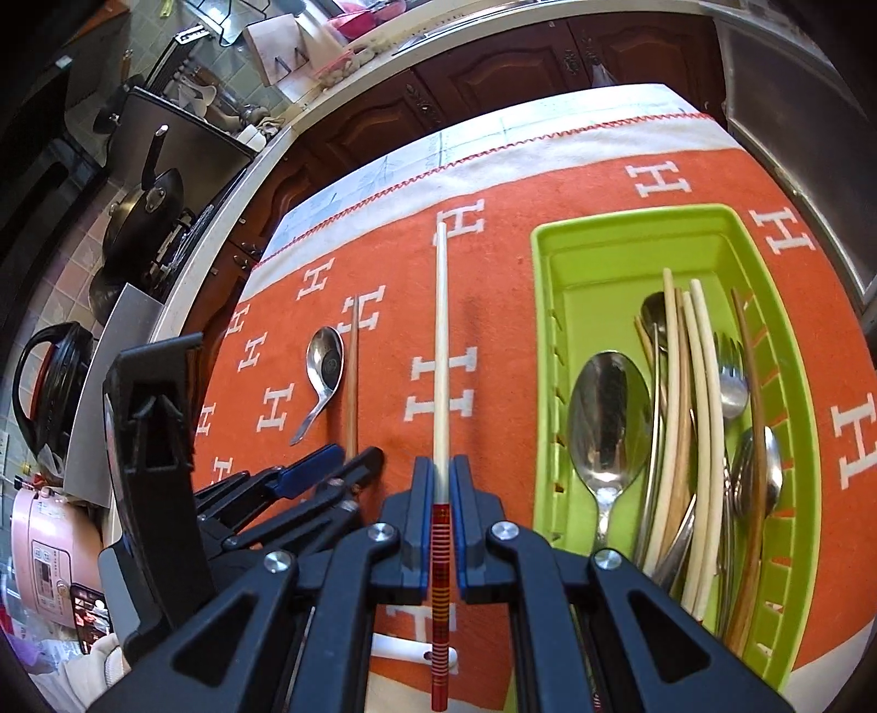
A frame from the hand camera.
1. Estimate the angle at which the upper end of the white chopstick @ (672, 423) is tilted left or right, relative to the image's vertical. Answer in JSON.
{"direction": "right", "degrees": 4}
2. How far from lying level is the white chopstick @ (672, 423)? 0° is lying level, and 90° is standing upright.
4 degrees
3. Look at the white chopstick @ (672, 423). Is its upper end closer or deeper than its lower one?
deeper
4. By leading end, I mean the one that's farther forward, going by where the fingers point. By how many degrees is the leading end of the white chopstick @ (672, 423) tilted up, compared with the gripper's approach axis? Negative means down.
60
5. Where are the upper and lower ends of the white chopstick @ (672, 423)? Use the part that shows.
(665, 268) and (646, 576)
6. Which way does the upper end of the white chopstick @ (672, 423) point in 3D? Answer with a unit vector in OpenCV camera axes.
(0.22, -0.92, 0.32)
